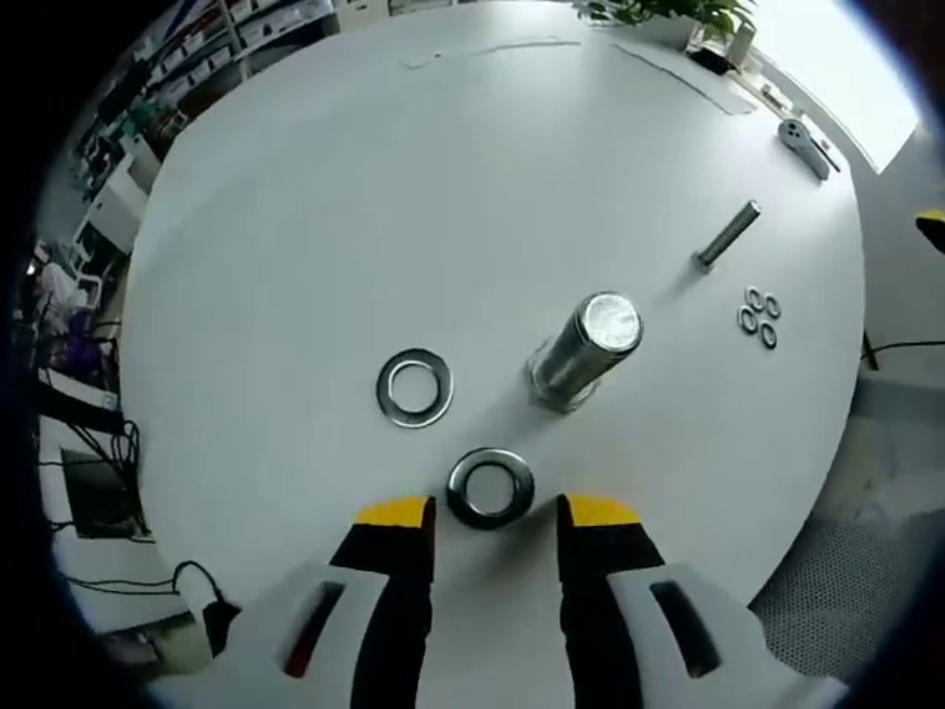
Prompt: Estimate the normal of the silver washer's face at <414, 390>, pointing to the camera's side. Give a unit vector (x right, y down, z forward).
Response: x=-0.05, y=-0.29, z=-0.96

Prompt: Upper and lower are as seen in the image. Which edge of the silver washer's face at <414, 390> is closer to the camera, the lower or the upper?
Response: Lower

